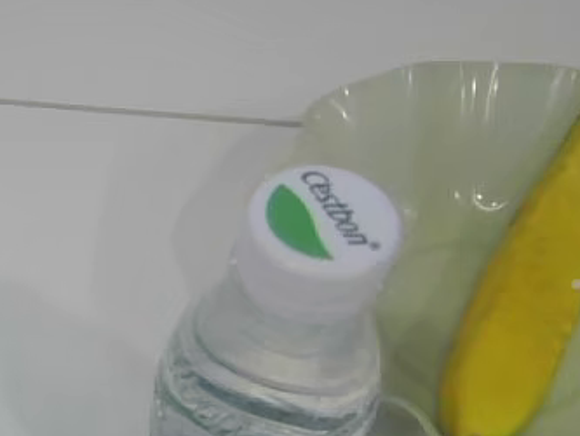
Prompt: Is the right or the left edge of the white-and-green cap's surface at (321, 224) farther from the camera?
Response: the right edge

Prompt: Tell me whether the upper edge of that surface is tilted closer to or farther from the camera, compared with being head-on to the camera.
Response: farther from the camera

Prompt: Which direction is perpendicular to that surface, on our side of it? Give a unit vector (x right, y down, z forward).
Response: (0.16, -0.67, -0.73)

